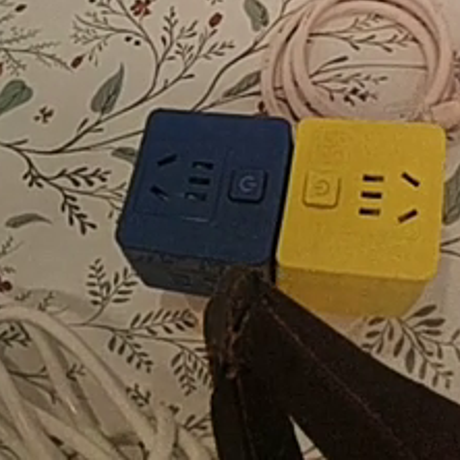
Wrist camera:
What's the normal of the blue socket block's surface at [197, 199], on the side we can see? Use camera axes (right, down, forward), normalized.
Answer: (-0.09, -0.31, -0.95)
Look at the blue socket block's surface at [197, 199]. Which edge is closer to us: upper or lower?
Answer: Lower
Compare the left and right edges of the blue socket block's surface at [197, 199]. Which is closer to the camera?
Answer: Right
